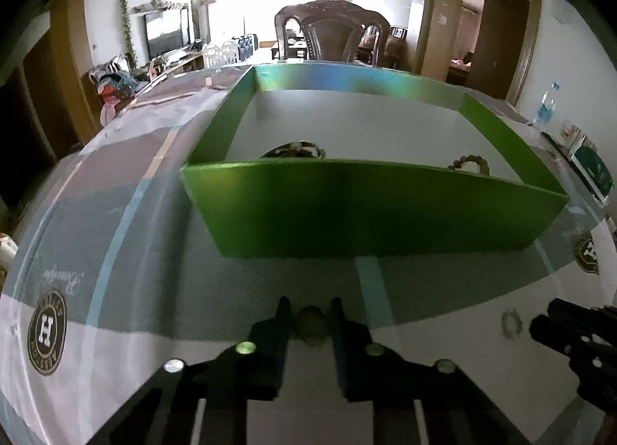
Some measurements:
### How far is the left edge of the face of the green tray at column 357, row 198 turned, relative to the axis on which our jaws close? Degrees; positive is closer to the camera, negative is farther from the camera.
2

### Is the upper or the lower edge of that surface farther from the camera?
Lower

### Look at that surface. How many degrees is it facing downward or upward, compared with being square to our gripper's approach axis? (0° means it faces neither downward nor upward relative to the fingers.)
40 degrees down

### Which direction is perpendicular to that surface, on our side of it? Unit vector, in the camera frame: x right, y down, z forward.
(0.04, 0.77, -0.64)

